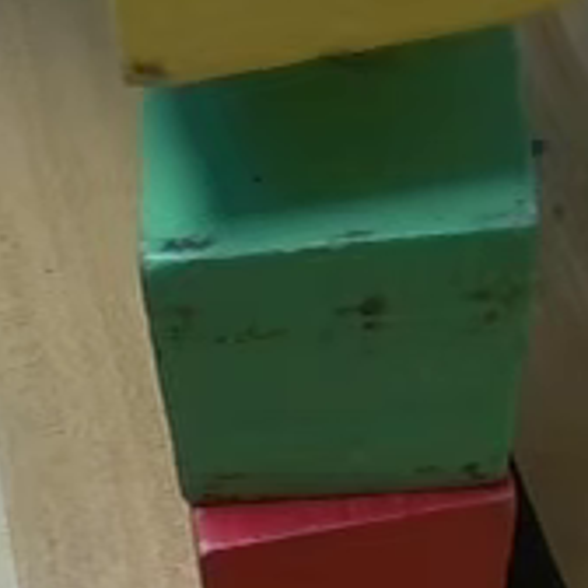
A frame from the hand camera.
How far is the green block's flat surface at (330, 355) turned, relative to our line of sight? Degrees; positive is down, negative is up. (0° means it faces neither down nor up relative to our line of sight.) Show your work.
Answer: Normal (right, down, forward): (0.06, 0.67, -0.74)
Result: 45
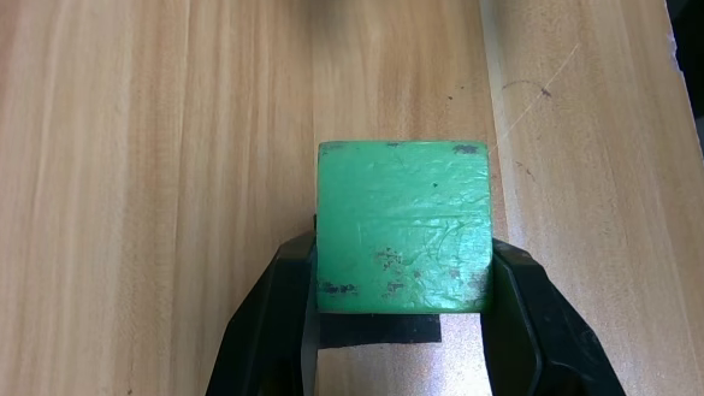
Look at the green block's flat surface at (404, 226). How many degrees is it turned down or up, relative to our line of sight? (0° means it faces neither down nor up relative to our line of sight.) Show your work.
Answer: Normal (right, down, forward): (-0.05, -0.17, -0.98)
Result: Up by 6 degrees
